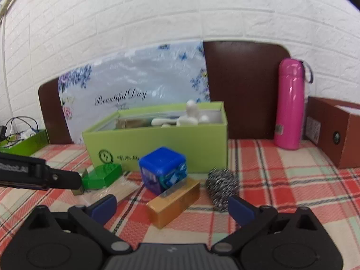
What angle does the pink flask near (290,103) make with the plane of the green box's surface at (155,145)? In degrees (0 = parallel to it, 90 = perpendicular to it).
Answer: 15 degrees.
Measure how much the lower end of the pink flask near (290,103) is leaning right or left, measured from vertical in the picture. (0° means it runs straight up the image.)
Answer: 2 degrees left.
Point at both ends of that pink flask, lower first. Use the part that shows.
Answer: (286,149) and (289,58)
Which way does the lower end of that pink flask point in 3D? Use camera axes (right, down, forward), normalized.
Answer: x=-0.01, y=0.98, z=0.18
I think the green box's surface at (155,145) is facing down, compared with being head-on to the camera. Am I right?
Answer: Yes.
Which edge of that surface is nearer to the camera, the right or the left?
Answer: Right.
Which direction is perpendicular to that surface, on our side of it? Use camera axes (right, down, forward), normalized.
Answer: x=-0.19, y=0.41, z=-0.89
